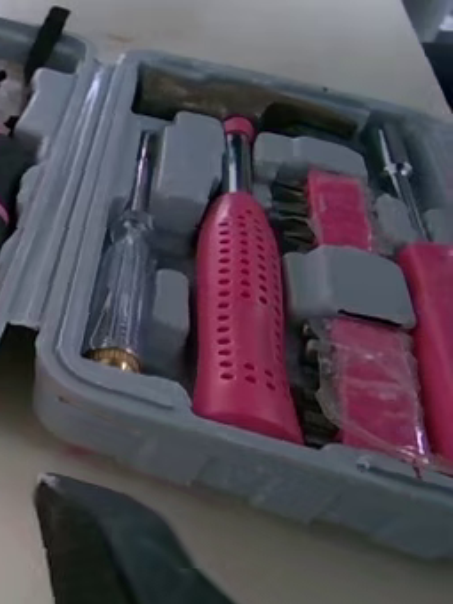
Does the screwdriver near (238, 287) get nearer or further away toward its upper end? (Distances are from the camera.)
Further away.
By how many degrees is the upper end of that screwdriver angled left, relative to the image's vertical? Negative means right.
2
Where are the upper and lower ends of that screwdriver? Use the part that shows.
(232, 117) and (242, 445)
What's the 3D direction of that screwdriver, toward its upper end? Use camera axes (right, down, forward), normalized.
[-0.02, -0.58, 0.82]
